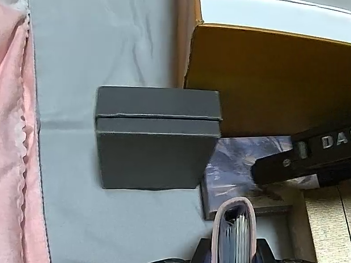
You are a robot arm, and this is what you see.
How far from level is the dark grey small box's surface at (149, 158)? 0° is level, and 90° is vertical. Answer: 87°
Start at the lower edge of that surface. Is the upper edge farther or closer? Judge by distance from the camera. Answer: closer
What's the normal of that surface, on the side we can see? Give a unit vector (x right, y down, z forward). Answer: [0.04, 0.82, -0.57]
